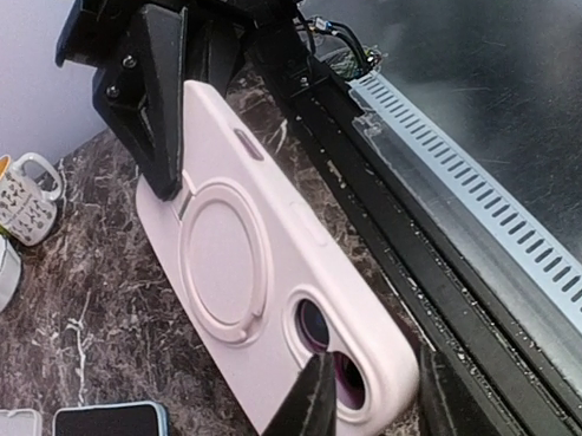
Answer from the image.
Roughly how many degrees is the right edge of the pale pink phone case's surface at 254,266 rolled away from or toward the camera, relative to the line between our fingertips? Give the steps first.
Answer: Normal (right, down, forward): x=-0.73, y=0.03, z=-0.68
Line between the fingertips: x=0.98, y=0.00, z=-0.21
Result: toward by 35°
